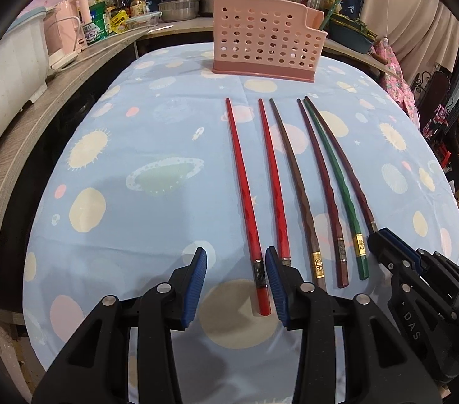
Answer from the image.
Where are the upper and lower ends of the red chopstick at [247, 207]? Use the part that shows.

[227, 98] and [265, 316]

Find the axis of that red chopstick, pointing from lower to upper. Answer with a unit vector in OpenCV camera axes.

x=-0.11, y=-0.88, z=0.47

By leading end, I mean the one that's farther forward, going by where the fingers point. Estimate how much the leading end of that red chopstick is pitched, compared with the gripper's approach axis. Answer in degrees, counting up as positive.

47

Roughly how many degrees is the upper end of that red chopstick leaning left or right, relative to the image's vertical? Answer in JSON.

{"direction": "left", "degrees": 10}

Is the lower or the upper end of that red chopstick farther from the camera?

The upper end

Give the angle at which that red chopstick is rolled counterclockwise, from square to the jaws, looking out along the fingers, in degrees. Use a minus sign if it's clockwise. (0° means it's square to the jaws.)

10

